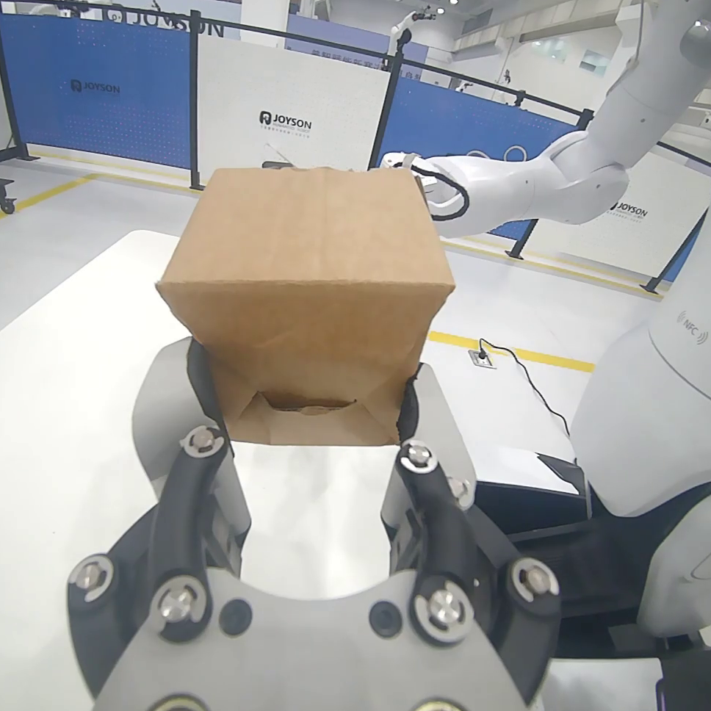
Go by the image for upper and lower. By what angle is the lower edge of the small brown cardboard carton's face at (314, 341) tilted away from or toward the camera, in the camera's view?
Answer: Away by 47 degrees
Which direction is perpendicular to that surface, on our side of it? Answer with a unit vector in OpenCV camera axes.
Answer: [0.03, 0.76, -0.65]
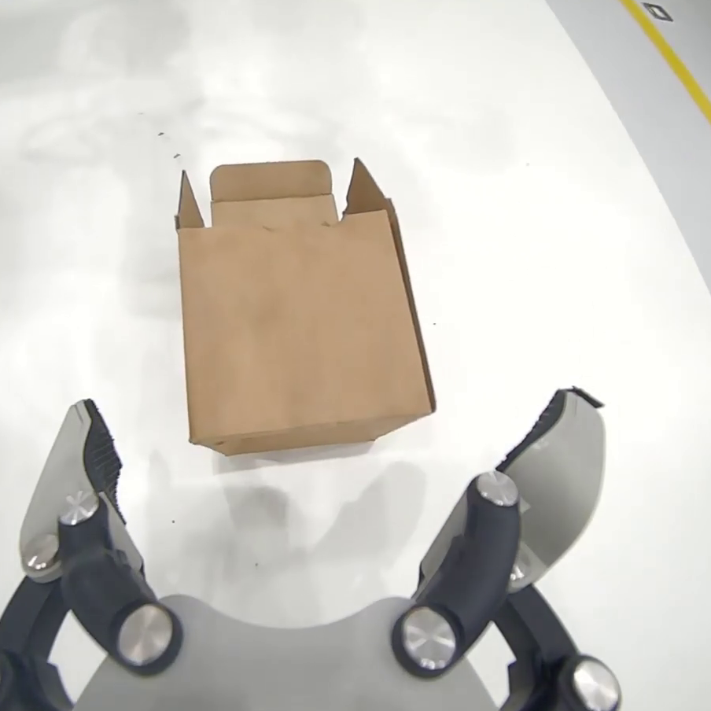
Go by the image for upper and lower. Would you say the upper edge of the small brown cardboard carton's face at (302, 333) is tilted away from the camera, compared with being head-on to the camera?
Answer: Yes
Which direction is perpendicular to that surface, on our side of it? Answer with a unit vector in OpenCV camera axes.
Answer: [0.15, -0.30, -0.94]
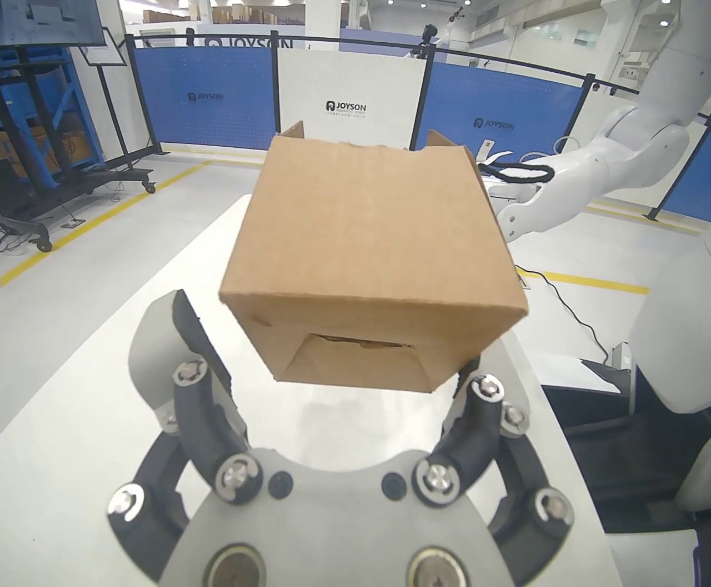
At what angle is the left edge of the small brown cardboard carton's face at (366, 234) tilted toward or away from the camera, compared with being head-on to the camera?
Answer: Toward by 6 degrees
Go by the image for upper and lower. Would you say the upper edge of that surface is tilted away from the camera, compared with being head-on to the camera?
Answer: Yes
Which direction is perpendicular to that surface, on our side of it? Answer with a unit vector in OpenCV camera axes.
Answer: [0.04, -0.53, -0.84]
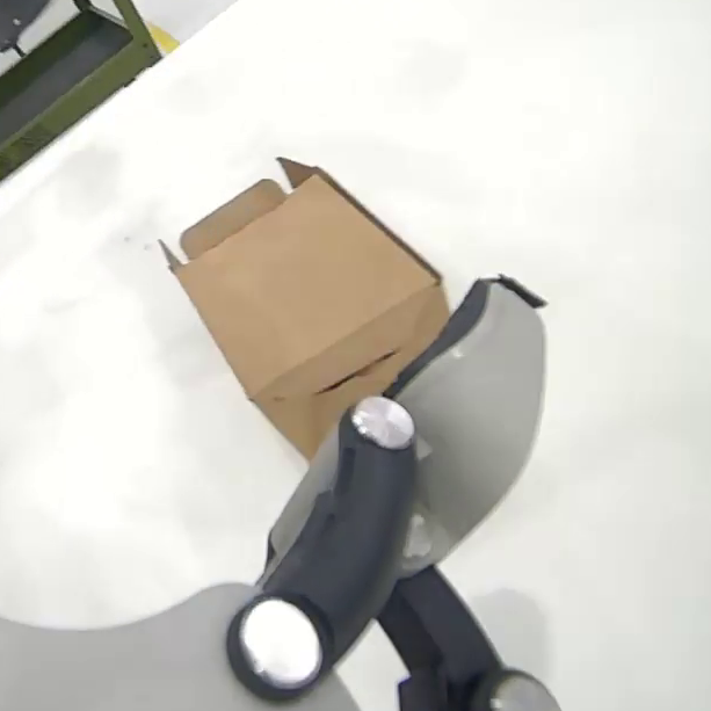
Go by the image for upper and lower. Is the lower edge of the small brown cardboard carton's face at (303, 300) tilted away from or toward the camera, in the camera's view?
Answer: Toward
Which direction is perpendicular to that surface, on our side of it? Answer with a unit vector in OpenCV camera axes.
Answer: [-0.19, -0.40, -0.89]
